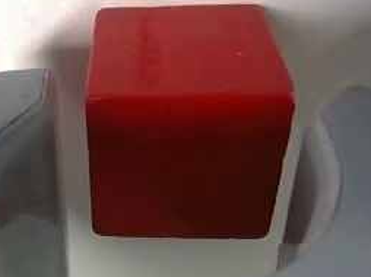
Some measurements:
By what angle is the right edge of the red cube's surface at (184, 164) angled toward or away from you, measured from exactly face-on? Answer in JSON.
{"direction": "away", "degrees": 5}
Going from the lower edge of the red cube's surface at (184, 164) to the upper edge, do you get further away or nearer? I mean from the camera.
nearer
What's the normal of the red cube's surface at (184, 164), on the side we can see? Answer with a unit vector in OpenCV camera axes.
[0.07, 0.58, -0.81]
